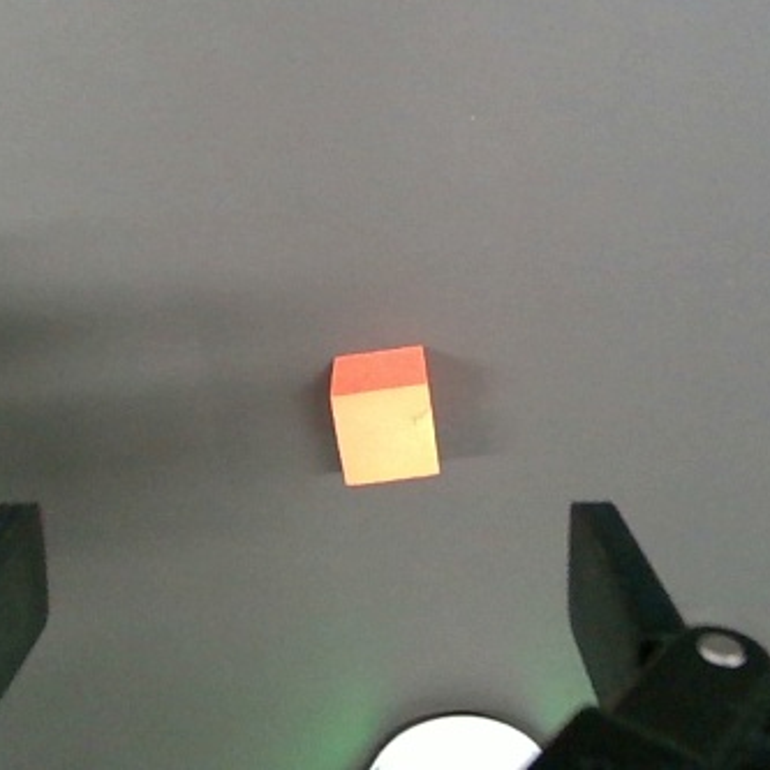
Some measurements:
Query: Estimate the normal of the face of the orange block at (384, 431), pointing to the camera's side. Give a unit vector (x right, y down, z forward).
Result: [0.03, 0.42, -0.91]
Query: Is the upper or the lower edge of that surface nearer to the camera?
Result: Upper
